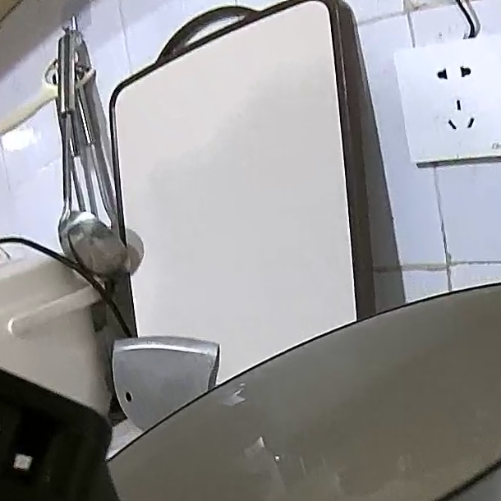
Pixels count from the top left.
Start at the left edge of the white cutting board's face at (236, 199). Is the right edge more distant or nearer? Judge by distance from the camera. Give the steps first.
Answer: Normal (right, down, forward): [-0.68, 0.03, -0.73]
Result: nearer
